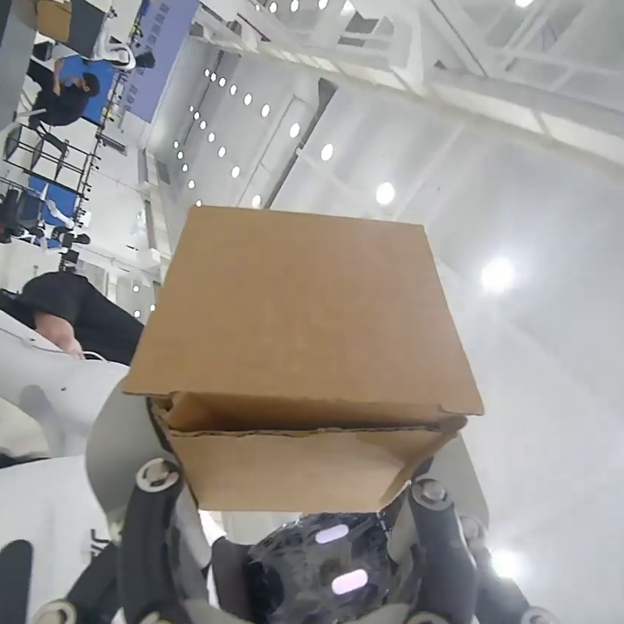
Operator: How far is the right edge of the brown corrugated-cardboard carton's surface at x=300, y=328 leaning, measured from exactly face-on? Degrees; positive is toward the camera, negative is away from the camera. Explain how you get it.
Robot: Normal (right, down, forward): x=0.11, y=-0.73, z=-0.68
Result: -7
